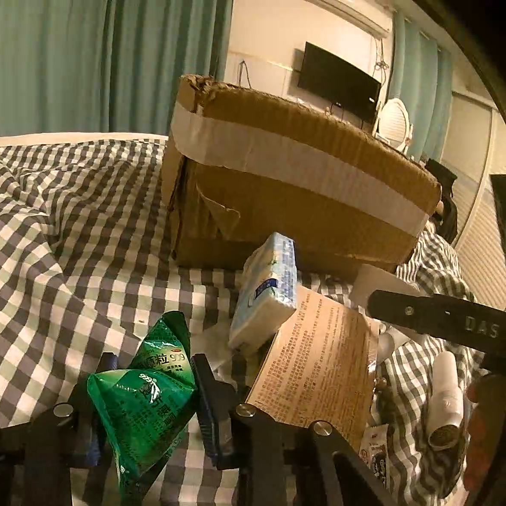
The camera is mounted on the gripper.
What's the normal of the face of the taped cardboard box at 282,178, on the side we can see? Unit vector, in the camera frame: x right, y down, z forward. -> x=0.27, y=0.61, z=-0.75
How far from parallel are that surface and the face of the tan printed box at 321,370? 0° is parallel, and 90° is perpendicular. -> 86°
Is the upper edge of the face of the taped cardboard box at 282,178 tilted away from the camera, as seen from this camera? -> No
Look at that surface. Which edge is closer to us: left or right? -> The left edge
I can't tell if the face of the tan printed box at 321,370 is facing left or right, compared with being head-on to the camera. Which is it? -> Right
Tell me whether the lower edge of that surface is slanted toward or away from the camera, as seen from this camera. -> Toward the camera
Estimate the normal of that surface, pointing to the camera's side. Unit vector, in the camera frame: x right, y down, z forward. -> x=0.20, y=-0.75, z=-0.63
